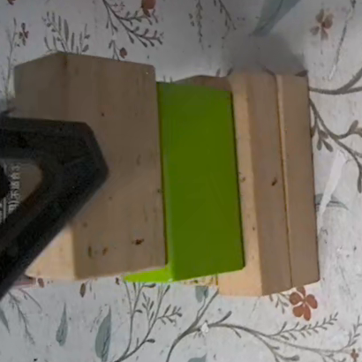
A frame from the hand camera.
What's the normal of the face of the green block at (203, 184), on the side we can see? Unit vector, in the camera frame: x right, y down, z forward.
x=0.49, y=-0.06, z=-0.87
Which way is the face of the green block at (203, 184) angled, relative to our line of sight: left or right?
right
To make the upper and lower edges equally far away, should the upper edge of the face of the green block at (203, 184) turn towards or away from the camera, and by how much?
turn it 4 degrees towards the camera
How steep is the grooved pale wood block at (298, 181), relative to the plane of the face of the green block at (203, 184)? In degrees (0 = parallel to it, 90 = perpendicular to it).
0 degrees
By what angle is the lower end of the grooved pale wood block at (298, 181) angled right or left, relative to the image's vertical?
3 degrees right
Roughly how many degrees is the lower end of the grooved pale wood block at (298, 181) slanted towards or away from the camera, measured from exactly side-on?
1 degree towards
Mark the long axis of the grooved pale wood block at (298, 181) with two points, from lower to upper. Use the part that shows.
(305, 285) and (292, 75)
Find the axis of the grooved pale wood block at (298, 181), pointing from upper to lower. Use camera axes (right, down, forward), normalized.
x=0.06, y=1.00, z=-0.03
